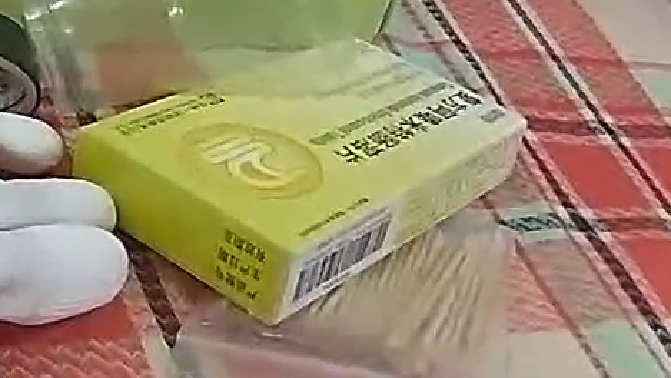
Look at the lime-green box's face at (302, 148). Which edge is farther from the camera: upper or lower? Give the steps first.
Normal (right, down, forward): (0.23, -0.84, -0.49)
Result: upper

